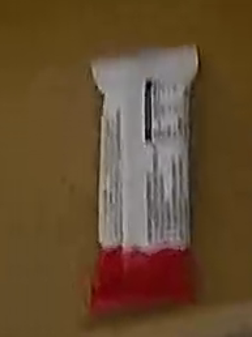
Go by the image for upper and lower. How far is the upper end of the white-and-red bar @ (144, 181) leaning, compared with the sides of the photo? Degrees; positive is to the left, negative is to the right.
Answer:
0
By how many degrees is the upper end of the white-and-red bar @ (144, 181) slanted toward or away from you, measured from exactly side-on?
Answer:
3° away from me
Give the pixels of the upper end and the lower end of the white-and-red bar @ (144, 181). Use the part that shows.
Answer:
(145, 45) and (143, 318)
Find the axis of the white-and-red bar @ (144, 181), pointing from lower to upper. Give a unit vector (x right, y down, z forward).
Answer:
(0.01, -1.00, 0.08)
